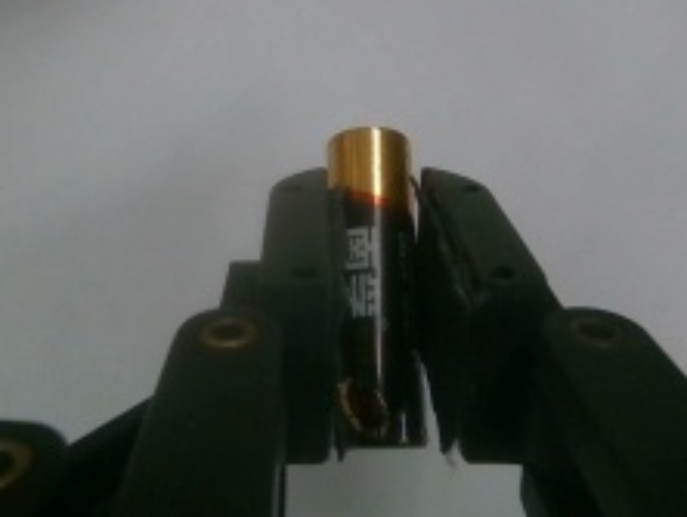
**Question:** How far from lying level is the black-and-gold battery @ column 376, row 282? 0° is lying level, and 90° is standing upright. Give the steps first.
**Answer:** Ends: upper column 372, row 127; lower column 380, row 447
Axis, lower to upper (right, down, forward): (0.00, -0.94, 0.34)
Up: (0.32, -0.30, -0.90)
Result: 1°

